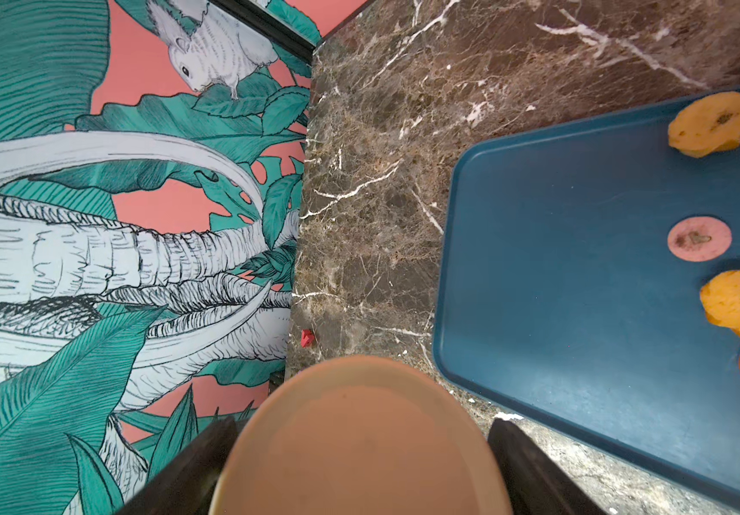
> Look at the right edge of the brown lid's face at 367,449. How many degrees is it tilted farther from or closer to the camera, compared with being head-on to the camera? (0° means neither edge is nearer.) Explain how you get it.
Normal (right, down, forward): x=-0.05, y=-0.57, z=-0.82
Result: 4 deg closer.
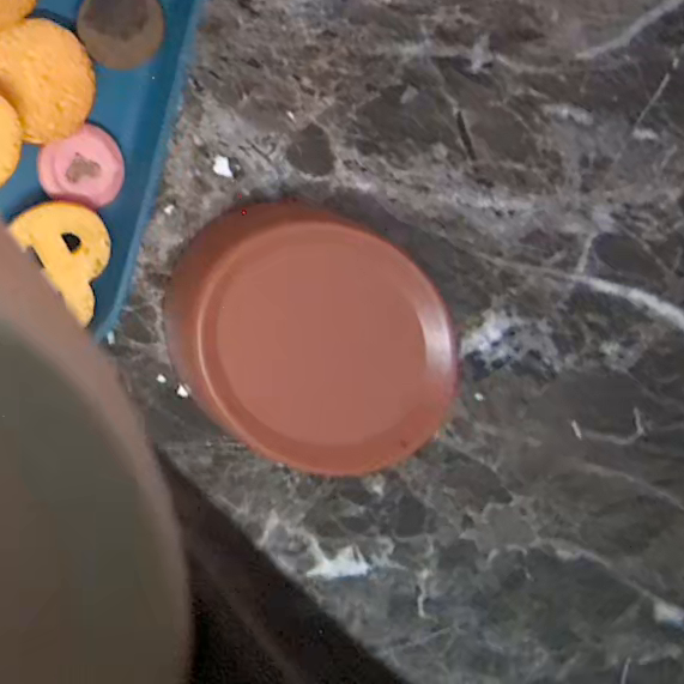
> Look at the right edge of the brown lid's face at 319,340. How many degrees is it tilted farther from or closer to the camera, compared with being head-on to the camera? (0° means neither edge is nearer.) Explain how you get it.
Normal (right, down, forward): x=0.45, y=0.25, z=-0.86
Result: 27 deg farther.
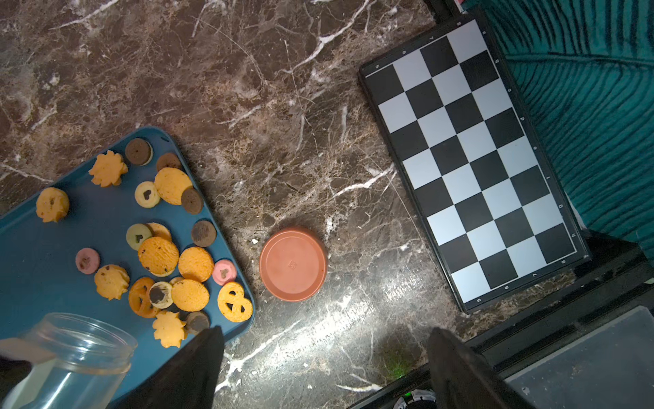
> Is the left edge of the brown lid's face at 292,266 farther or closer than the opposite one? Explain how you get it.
Normal (right, down, forward): x=-0.07, y=-0.02, z=-1.00
Result: Farther.
